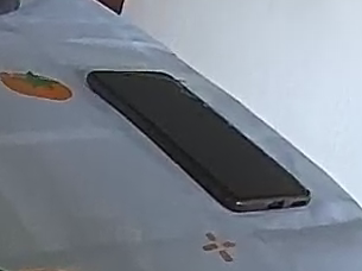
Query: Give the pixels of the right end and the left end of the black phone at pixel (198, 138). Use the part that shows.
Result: (293, 220) and (98, 61)
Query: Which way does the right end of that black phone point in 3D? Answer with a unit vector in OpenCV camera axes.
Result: (0.61, 0.50, -0.61)
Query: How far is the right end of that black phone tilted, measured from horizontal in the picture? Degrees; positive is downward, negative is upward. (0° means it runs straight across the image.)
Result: 39
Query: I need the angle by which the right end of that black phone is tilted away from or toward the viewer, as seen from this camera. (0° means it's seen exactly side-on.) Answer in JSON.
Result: {"direction": "toward", "degrees": 38}
